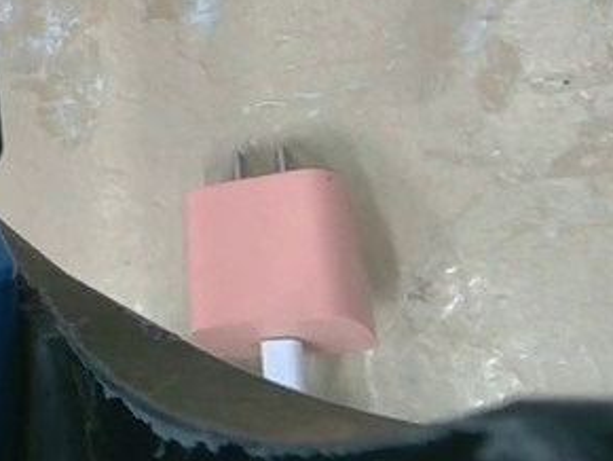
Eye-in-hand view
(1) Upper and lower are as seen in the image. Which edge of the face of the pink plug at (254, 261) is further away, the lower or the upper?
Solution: Upper.
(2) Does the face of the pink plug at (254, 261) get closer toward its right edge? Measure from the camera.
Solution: Yes.
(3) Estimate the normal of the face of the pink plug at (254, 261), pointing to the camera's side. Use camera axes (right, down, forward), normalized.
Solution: (-0.31, -0.31, -0.90)
